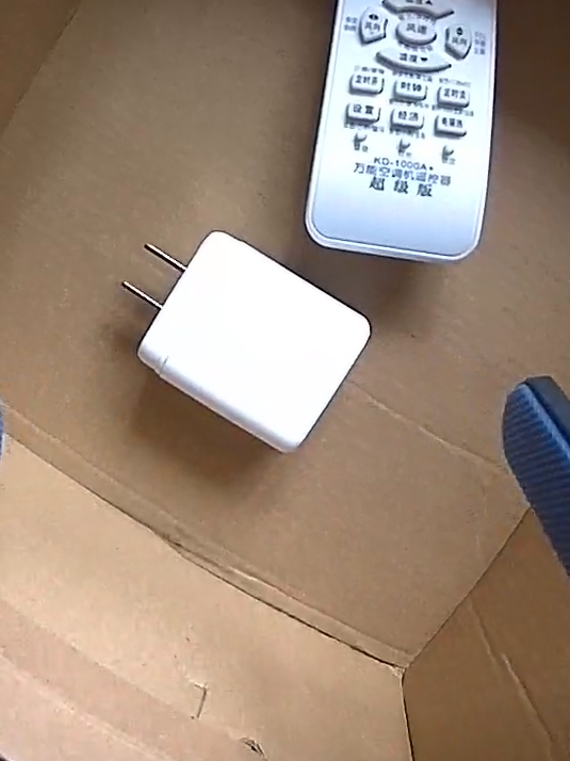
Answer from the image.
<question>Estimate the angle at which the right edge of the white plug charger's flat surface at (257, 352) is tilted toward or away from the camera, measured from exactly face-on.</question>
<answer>toward the camera by 3°</answer>
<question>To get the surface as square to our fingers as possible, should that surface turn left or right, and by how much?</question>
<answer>turn it right by 4°</answer>
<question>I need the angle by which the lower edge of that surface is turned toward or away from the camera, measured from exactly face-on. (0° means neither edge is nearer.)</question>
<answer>away from the camera by 4°</answer>
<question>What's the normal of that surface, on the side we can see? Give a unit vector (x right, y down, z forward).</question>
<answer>(-0.02, 0.12, -0.99)</answer>
